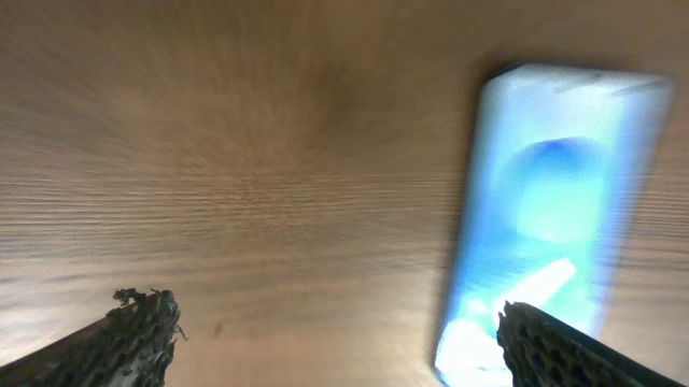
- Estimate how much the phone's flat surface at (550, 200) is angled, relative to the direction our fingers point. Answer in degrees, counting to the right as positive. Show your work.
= Normal (right, down, forward): (0.18, 0.27, -0.95)
Fingers: (0.01, -0.44, 0.90)
Result: 11
